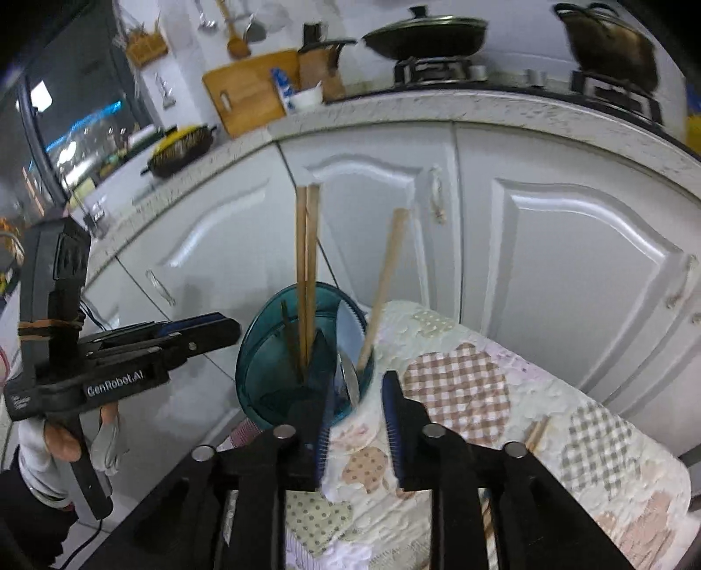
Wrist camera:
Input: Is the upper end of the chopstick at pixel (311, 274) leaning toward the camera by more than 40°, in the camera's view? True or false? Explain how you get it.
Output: Ends: upper (314, 184); lower (311, 364)
Axis, lower to upper (right, down, forward): x=0.06, y=-0.95, z=-0.31
Result: False.
